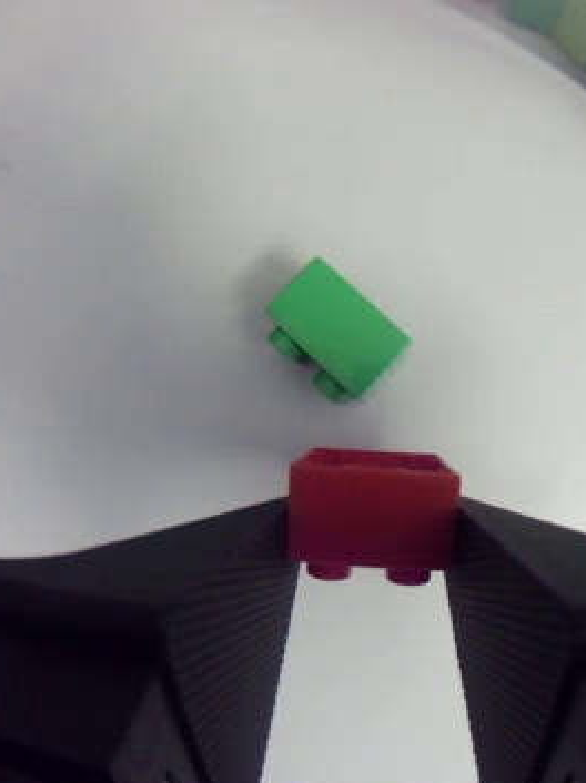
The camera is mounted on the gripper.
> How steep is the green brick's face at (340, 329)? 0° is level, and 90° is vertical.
1 degree
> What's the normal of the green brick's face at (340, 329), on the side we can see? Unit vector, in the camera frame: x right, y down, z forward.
(-0.20, -0.06, -0.98)
